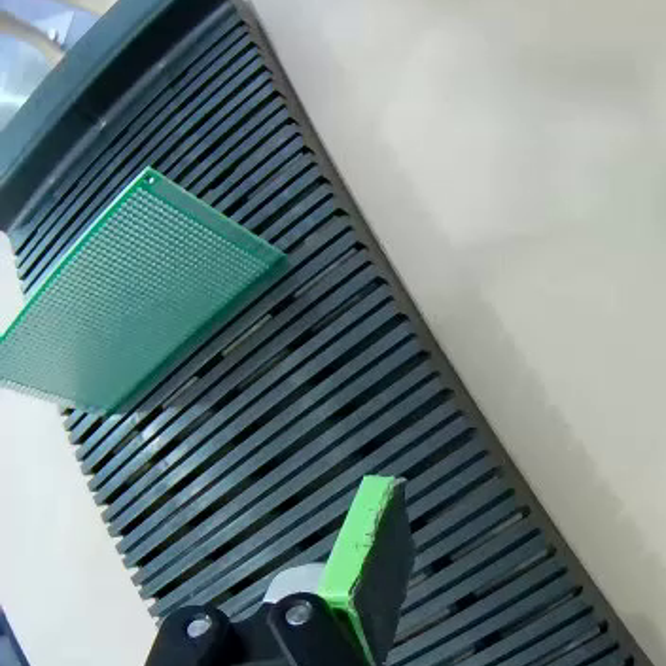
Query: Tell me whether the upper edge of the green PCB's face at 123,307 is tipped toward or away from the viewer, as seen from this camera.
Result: Toward.
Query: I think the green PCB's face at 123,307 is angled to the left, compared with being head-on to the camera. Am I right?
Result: No.
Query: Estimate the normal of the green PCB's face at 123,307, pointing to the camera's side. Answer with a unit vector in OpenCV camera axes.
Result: (0.36, 0.79, -0.50)
